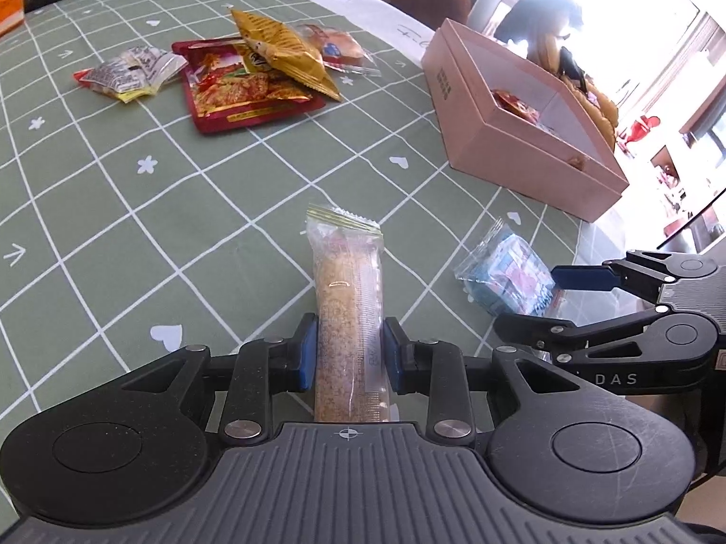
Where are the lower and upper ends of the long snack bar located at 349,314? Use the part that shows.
349,423 and 349,203
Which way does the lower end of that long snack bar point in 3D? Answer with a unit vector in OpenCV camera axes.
x=0.02, y=0.92, z=-0.39
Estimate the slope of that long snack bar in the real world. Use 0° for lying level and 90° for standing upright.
5°
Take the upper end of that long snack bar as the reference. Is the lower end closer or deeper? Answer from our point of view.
Closer
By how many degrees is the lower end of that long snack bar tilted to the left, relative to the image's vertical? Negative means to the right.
0
